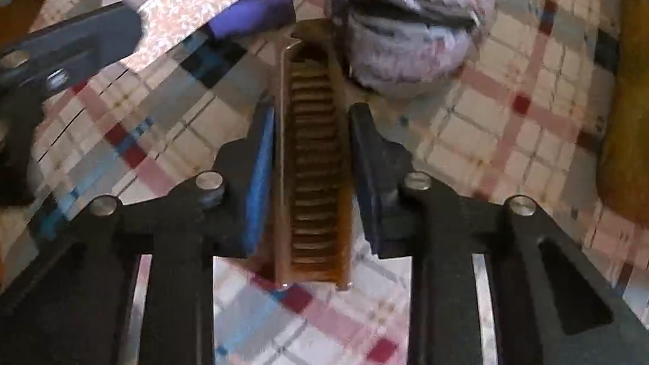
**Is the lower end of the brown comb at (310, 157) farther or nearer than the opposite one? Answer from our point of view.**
nearer

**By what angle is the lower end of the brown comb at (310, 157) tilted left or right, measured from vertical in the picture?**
2° right

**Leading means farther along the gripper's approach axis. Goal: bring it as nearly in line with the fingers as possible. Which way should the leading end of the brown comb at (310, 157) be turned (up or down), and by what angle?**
turn it 38° down

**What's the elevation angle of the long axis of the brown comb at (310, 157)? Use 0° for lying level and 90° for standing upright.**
2°

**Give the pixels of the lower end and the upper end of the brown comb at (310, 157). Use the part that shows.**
(315, 290) and (306, 21)

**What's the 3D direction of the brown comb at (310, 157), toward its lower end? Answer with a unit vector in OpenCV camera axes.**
[0.05, 0.98, -0.20]

